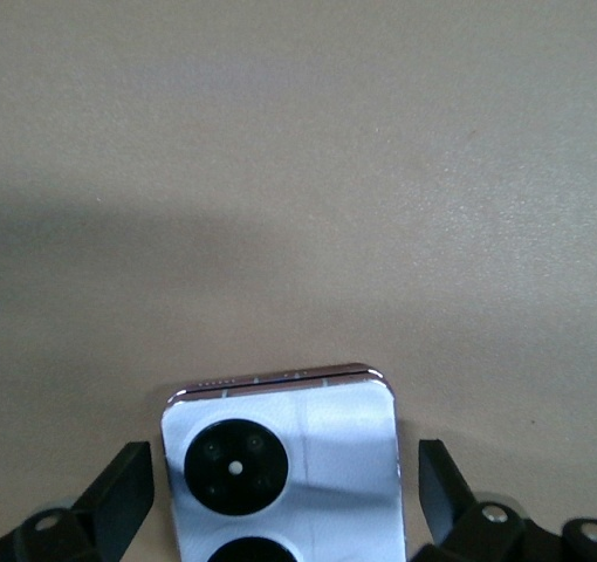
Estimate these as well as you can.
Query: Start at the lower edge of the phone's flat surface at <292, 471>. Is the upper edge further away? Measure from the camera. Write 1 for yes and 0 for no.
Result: 0
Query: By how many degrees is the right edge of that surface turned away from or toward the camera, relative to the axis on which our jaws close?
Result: away from the camera by 4°
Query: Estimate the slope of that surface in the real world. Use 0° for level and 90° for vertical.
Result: 2°
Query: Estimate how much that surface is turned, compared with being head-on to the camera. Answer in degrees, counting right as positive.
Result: 2
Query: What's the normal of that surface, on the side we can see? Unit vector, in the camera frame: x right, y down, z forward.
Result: (0.04, 0.08, -1.00)
